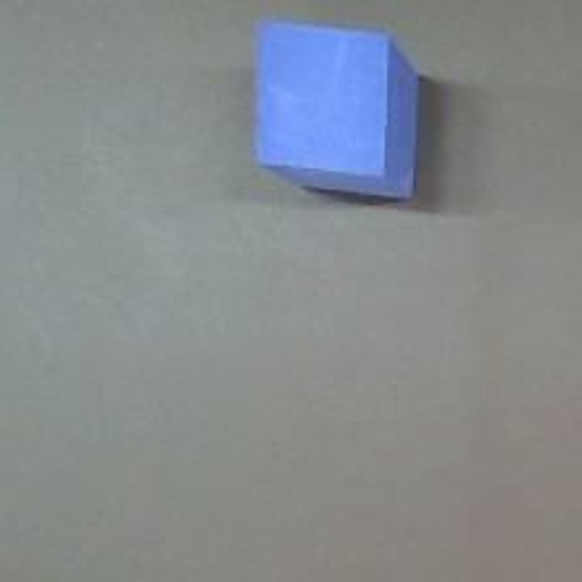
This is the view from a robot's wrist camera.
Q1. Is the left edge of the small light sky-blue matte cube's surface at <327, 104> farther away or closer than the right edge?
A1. farther away

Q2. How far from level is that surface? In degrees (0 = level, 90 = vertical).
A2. 2 deg

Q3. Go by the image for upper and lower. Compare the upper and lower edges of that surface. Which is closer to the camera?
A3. lower

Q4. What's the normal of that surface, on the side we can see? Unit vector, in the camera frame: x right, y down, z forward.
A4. [-0.34, -0.09, -0.94]

